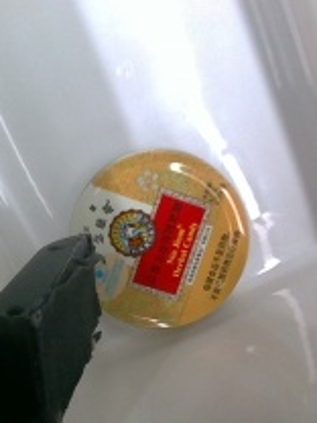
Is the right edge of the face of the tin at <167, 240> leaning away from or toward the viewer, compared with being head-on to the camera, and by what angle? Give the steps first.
Normal (right, down, forward): [0.03, 0.08, -1.00]
Result: 3 degrees away

